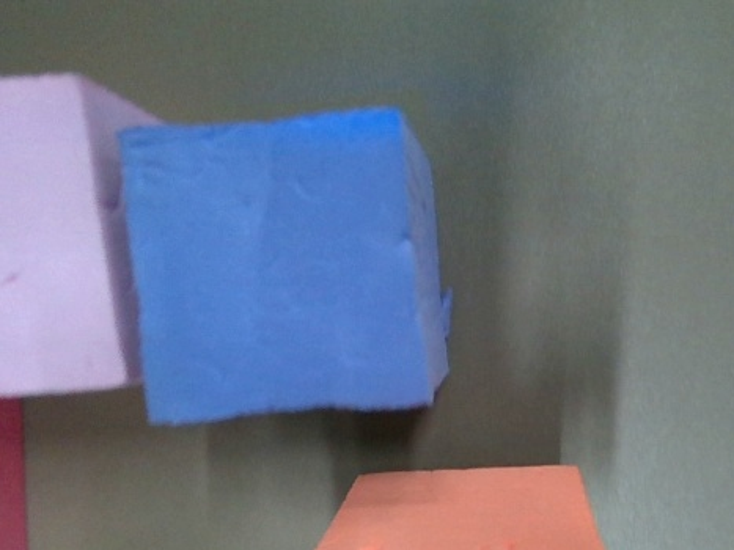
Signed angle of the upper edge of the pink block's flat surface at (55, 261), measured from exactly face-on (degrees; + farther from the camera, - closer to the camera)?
4
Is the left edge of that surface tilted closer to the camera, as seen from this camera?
no
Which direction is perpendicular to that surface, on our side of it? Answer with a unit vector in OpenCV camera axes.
(-0.18, -0.06, -0.98)
